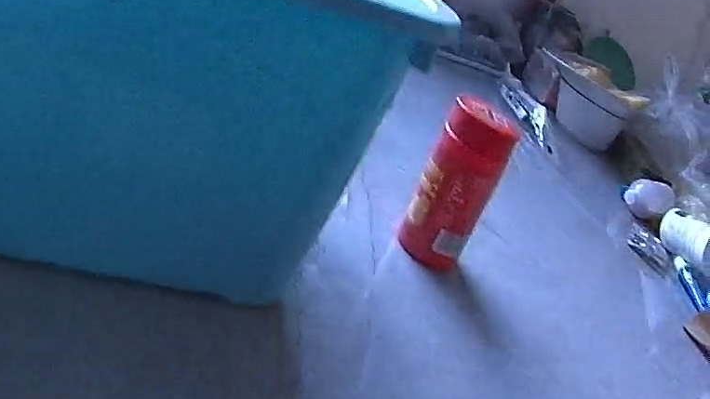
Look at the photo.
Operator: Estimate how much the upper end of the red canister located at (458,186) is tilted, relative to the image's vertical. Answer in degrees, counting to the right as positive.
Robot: 25
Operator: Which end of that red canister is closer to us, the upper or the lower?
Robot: Upper
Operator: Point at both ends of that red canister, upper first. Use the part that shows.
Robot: (493,105) and (418,264)
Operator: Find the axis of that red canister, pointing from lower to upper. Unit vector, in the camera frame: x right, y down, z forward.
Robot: (0.40, -0.84, -0.37)
